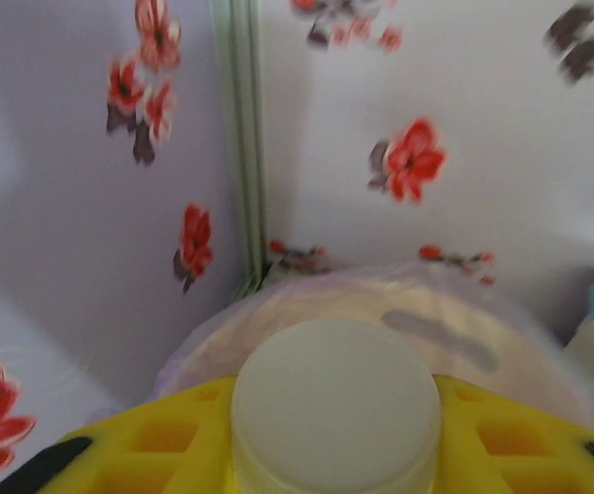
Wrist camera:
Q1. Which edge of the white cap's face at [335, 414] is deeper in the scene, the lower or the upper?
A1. upper

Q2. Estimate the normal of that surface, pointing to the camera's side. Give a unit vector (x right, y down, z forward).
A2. (-0.02, -0.82, -0.57)

